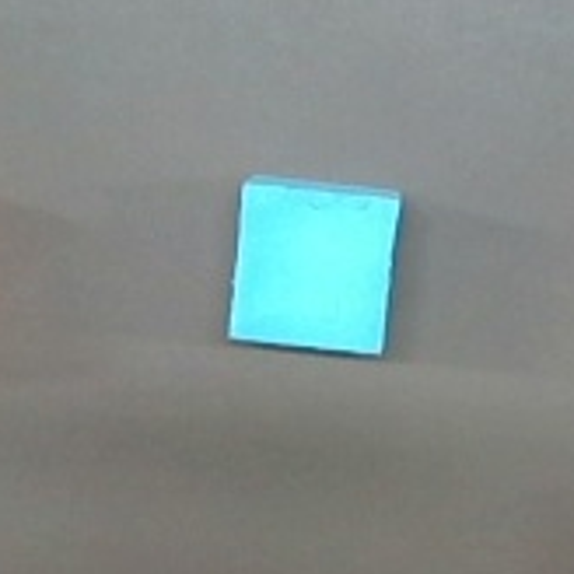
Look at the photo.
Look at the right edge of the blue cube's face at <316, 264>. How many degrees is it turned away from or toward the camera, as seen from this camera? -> 3 deg toward the camera
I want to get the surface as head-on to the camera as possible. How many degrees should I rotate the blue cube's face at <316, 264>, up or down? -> turn it 6 deg up
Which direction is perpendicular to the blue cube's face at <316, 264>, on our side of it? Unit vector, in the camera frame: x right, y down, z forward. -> (-0.07, 0.12, -0.99)
